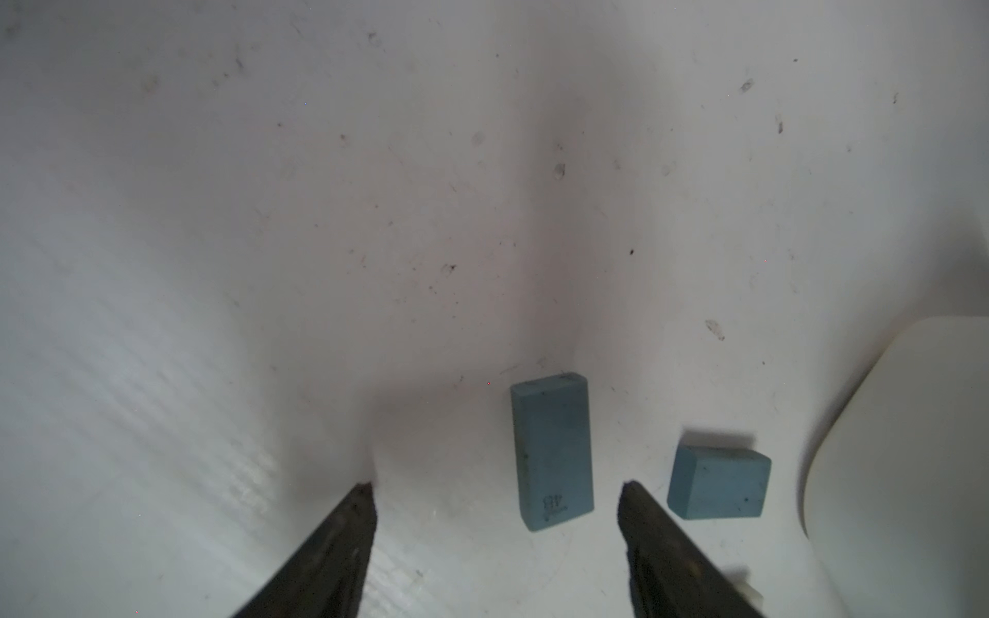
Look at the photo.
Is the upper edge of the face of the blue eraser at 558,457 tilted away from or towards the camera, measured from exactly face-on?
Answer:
Towards
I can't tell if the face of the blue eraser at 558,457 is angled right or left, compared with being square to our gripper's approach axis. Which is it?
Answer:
Right
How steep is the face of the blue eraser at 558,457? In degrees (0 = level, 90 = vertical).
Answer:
0 degrees
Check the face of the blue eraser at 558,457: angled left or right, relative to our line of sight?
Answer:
Right
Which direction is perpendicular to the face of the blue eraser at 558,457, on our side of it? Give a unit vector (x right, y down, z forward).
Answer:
[0.33, 0.11, -0.94]
